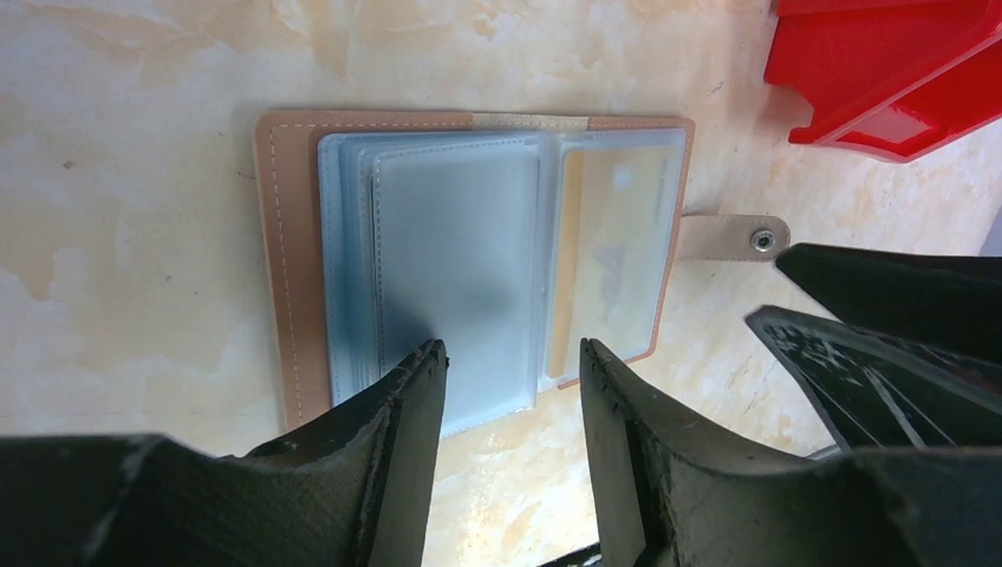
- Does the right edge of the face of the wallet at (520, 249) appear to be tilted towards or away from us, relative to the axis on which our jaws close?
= Away
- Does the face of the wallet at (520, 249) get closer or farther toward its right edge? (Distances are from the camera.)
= Farther
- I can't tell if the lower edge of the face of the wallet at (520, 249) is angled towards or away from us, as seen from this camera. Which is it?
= Away
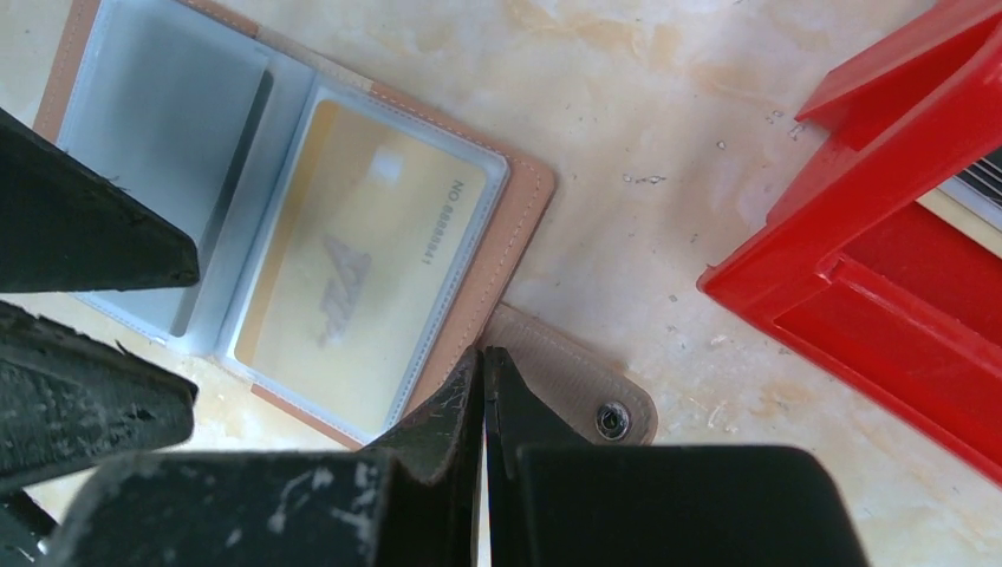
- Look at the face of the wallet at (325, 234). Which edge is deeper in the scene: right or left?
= Left
